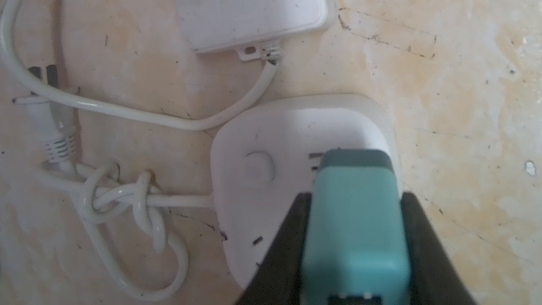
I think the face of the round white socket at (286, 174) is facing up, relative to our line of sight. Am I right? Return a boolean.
false
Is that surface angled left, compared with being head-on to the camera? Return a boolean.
true
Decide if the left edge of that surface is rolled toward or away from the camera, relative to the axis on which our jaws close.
away from the camera
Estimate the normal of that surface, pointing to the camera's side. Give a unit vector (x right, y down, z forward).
x=-0.43, y=0.39, z=-0.82
